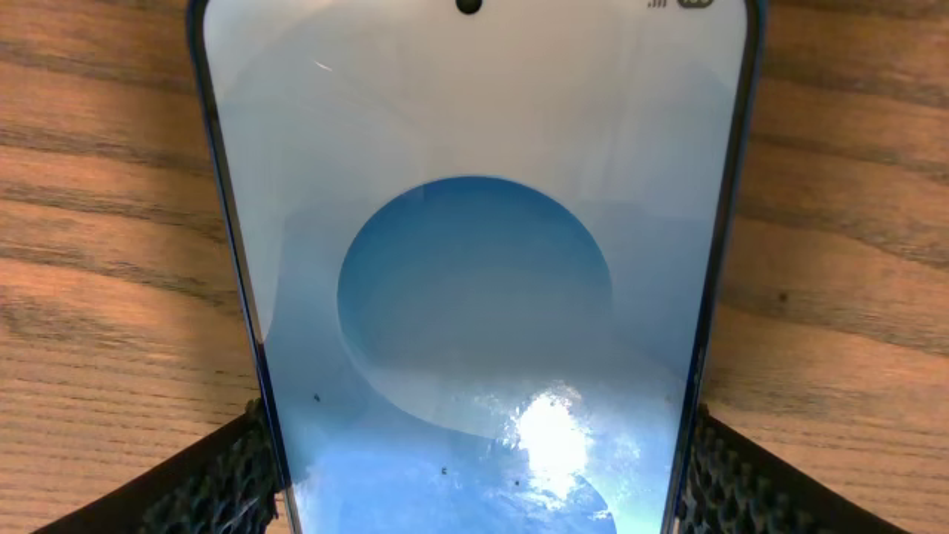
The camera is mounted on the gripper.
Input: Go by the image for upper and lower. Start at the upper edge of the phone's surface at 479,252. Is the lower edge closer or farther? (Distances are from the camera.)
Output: farther
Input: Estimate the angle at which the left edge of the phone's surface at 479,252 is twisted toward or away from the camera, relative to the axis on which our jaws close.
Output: away from the camera by 1°
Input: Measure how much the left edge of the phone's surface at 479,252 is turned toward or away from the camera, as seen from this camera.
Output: away from the camera by 1°
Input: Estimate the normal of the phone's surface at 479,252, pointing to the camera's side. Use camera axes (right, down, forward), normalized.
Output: (-0.03, 0.36, -0.93)
